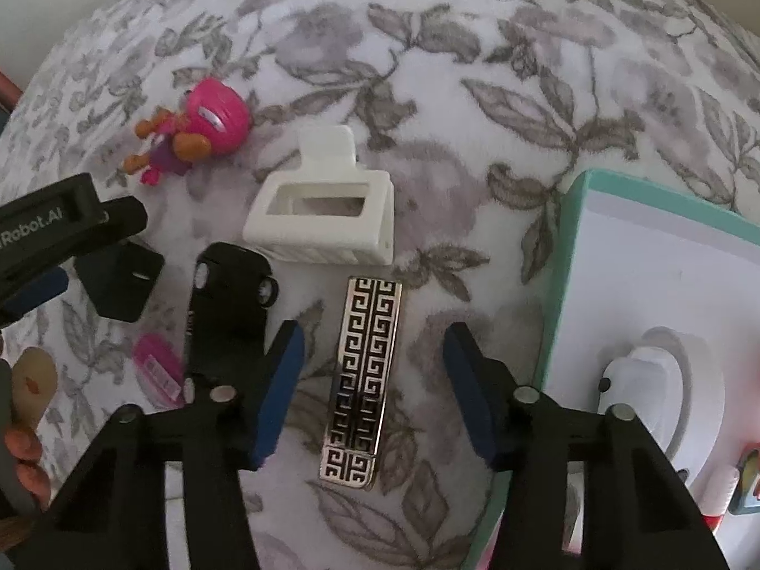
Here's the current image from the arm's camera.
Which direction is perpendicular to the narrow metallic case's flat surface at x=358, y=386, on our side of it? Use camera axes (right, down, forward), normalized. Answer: x=-0.15, y=-0.16, z=-0.98
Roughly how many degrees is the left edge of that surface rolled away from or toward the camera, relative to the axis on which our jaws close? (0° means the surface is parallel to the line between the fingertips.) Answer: Away by 10 deg
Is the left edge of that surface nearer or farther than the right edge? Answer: Farther
